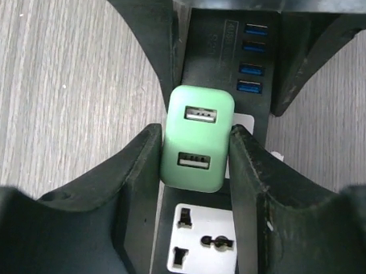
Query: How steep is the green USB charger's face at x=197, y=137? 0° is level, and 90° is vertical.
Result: 4 degrees.
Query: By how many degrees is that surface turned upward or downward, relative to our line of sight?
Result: Up by 2 degrees.
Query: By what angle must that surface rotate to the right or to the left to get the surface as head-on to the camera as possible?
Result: 0 degrees.
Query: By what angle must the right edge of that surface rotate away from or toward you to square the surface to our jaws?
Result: Turn it toward me by 1 degree.
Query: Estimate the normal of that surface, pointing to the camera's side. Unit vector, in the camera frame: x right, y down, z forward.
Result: x=-0.03, y=-0.03, z=-1.00
